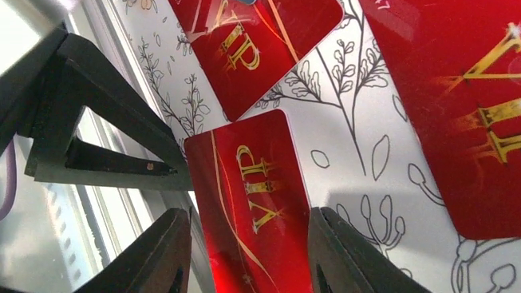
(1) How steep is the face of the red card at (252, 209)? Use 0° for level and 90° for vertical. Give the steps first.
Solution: Normal (right, down, forward): x=-0.65, y=0.14, z=-0.74
Up: x=-0.65, y=0.16, z=-0.74
Result: 1 deg
